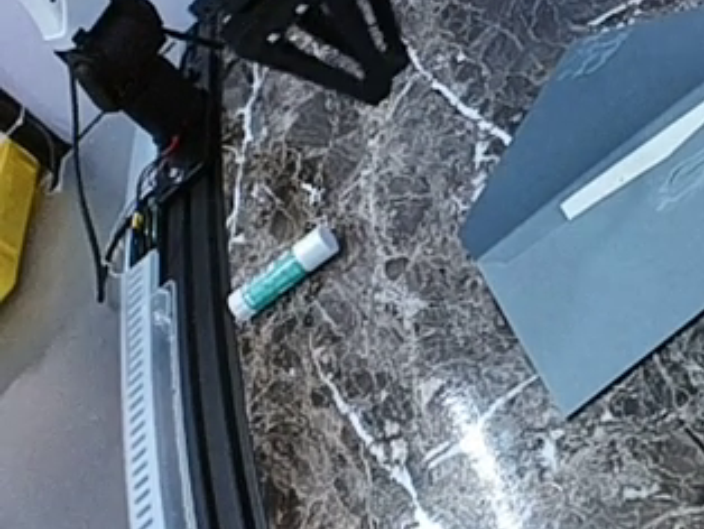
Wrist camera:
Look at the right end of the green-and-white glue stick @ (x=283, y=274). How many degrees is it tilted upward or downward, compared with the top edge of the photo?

38° upward.

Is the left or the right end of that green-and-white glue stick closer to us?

The right end.

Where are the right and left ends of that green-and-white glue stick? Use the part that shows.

(x=335, y=235) and (x=231, y=315)

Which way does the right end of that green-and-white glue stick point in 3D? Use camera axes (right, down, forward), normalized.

x=0.76, y=-0.54, z=-0.36

